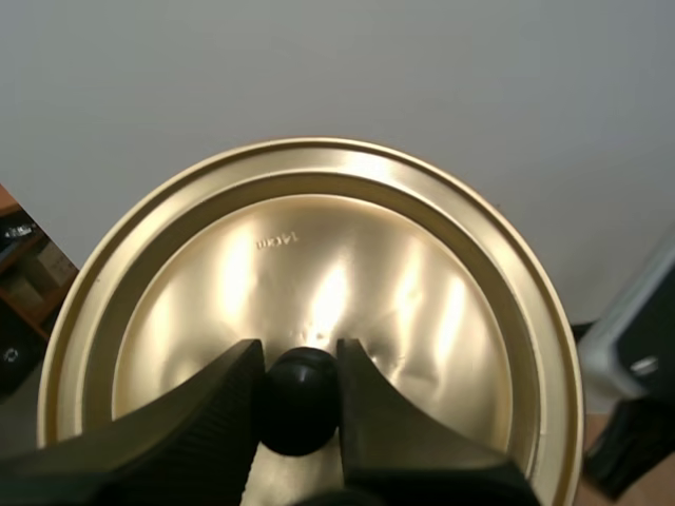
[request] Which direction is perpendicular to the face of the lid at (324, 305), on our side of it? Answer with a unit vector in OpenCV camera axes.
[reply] (-0.06, -0.19, -0.98)
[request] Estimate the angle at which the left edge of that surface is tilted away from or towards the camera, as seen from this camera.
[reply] away by 5°
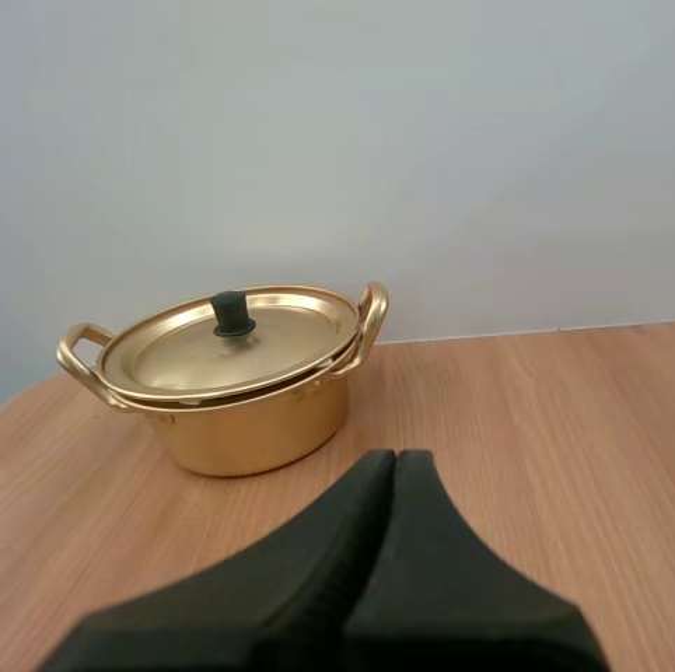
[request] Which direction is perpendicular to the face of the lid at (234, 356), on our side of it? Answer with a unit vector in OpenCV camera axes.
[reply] (-0.14, -0.90, -0.42)
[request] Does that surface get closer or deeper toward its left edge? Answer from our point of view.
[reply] deeper
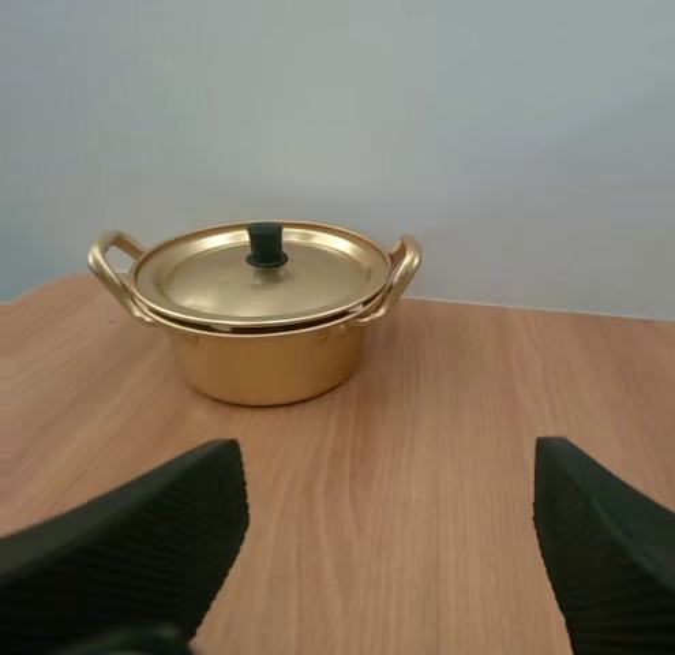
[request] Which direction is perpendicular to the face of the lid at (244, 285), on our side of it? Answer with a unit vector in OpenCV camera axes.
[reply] (-0.03, -0.86, -0.50)
